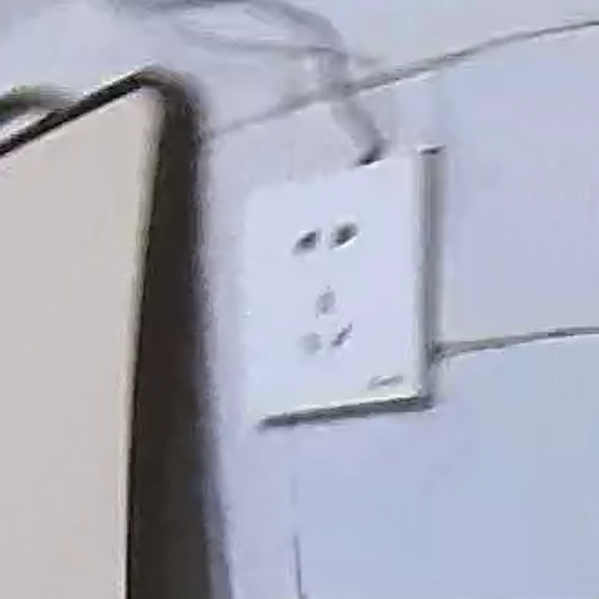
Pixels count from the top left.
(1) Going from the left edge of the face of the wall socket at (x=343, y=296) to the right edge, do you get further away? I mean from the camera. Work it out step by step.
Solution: Normal (right, down, forward): [-0.69, -0.02, -0.72]
Result: no
